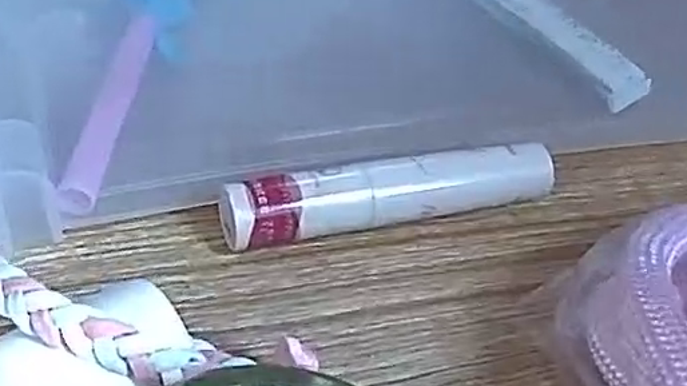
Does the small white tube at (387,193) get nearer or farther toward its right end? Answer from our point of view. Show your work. Ends: right (553,167); left (221,223)
Axis, left to right (right, down, forward): x=0.92, y=-0.16, z=0.36
Result: Farther
